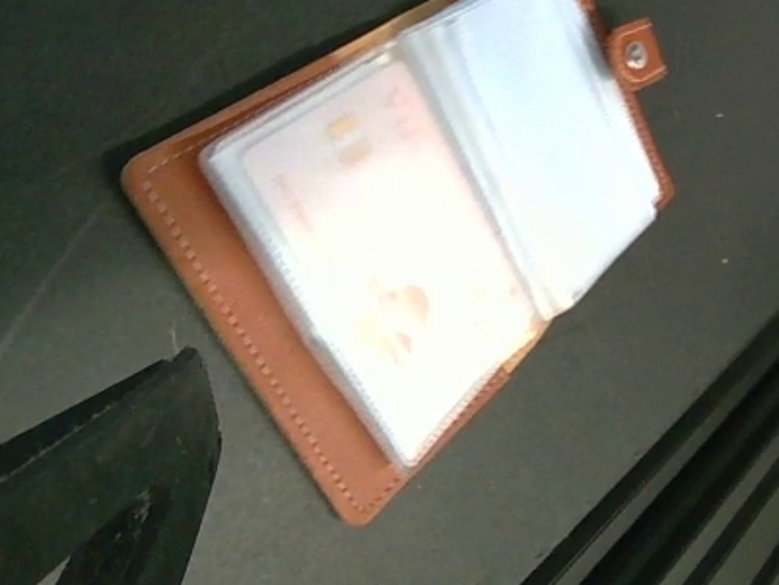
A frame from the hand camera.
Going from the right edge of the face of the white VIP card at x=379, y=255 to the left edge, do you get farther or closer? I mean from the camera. closer
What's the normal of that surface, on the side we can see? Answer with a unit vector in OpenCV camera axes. [0.55, 0.03, -0.83]
